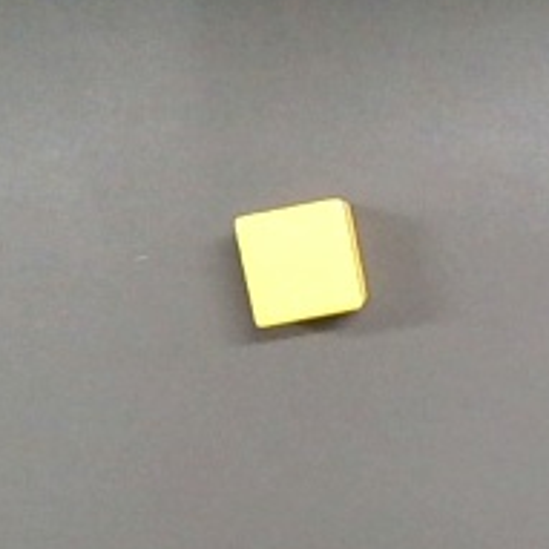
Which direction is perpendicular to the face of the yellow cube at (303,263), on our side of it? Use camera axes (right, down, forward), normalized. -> (-0.10, -0.01, -1.00)
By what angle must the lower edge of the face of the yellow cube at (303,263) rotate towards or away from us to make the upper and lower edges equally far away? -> turn it 1° away from us
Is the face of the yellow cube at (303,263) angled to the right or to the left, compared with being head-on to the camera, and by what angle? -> 4° to the left
